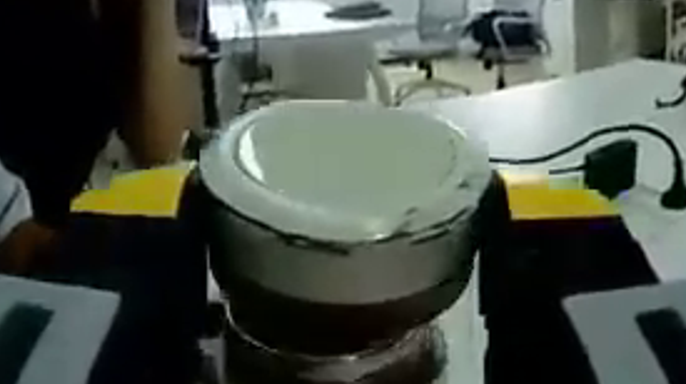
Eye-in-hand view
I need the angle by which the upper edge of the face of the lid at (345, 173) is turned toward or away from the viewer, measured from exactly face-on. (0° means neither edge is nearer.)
52 degrees away from the viewer

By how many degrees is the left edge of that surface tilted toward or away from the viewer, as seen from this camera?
4 degrees toward the viewer

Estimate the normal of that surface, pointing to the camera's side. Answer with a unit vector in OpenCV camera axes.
(0.05, -0.76, -0.64)

